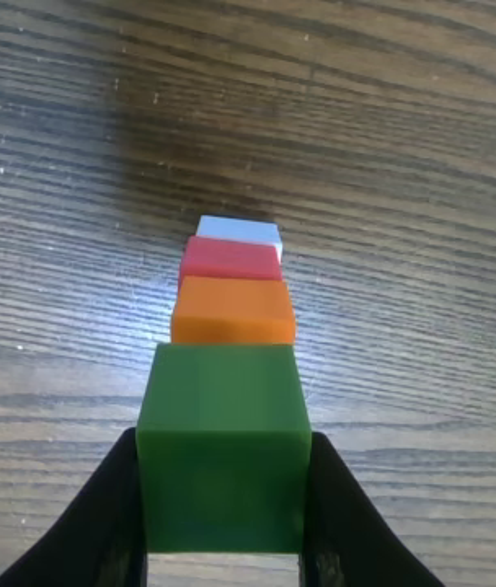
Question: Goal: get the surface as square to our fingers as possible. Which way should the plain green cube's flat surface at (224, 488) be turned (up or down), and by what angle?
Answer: Turn it 14° down

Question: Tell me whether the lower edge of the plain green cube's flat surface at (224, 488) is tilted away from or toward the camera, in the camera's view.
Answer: Away from the camera

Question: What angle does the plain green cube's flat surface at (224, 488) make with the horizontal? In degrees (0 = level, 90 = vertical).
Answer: 7°

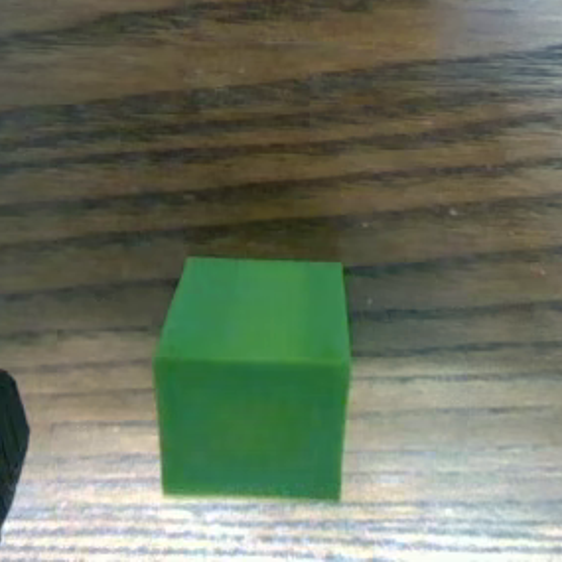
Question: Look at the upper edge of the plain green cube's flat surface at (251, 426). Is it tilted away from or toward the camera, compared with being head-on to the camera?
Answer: Toward the camera

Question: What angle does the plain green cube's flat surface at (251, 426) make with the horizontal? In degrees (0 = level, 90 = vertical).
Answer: 4°

